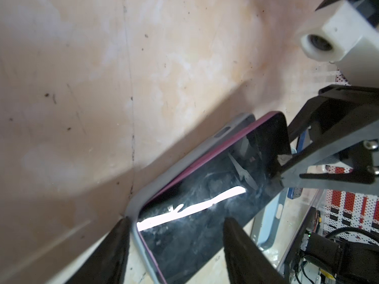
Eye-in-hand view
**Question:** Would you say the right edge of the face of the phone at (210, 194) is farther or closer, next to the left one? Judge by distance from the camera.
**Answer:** Farther.

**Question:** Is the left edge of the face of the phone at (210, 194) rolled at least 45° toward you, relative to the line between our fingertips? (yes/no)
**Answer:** No.

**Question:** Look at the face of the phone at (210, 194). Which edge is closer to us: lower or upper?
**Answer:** Upper.

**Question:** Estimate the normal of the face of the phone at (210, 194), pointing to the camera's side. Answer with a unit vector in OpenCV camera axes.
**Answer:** x=0.53, y=0.12, z=-0.84

